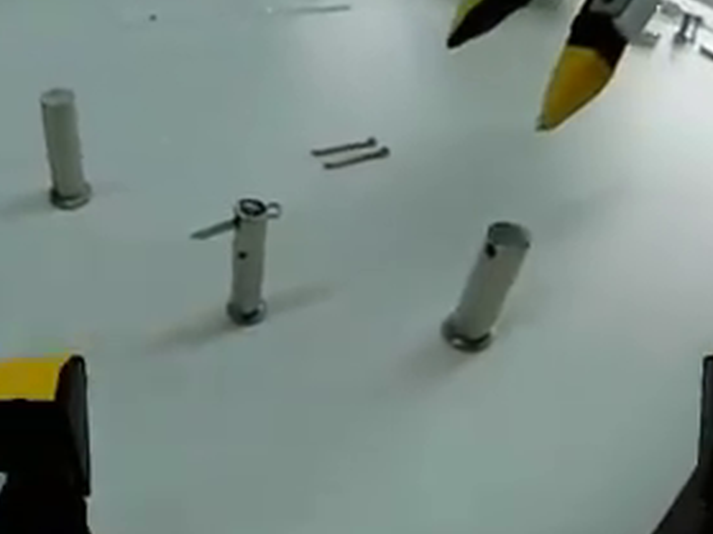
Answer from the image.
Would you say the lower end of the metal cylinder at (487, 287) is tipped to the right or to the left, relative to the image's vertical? To the left
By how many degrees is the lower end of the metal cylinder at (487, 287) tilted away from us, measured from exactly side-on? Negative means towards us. 41
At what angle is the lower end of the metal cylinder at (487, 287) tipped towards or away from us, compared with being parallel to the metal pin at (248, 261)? 1° towards us
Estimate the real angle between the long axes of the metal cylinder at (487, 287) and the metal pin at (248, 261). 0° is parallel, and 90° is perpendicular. 2°
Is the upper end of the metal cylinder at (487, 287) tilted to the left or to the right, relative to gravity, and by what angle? 0°
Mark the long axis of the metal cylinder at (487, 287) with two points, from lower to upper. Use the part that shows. (459, 348) and (514, 224)
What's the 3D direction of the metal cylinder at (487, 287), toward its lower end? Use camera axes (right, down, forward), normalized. (-0.16, 0.72, 0.67)
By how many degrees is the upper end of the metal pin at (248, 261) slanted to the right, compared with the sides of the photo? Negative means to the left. 3
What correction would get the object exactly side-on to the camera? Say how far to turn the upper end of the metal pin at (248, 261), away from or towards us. Turn it 46° away from us
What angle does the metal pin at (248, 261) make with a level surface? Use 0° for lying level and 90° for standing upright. 89°
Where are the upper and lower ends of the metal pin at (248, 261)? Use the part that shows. (252, 199) and (245, 323)
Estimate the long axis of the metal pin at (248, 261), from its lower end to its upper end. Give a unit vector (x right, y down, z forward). (0.17, -0.70, -0.69)
